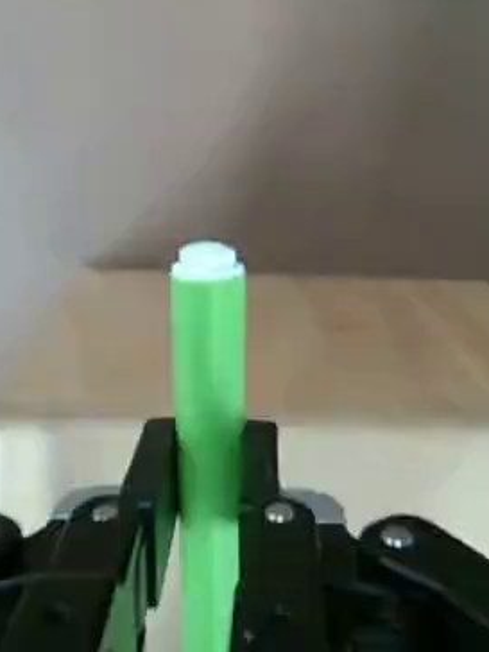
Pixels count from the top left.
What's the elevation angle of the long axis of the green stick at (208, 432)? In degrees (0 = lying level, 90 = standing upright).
3°
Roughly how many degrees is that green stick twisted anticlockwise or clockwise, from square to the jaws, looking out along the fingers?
0°
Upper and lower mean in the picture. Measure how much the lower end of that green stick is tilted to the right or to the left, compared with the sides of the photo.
1° right
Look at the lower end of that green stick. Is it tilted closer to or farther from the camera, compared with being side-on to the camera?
Farther
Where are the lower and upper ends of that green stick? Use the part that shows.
(212, 651) and (205, 242)
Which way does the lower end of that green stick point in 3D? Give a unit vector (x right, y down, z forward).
(0.01, 0.97, 0.26)
